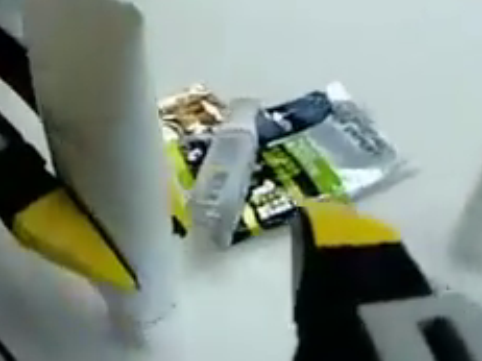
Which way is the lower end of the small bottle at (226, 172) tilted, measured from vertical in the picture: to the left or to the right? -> To the left.
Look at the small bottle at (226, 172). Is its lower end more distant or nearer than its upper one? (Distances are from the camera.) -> Nearer.
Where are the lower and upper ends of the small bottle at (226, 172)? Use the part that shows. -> (204, 244) and (245, 98)
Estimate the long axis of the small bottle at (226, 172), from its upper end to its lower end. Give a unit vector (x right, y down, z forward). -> [-0.16, 0.70, -0.69]
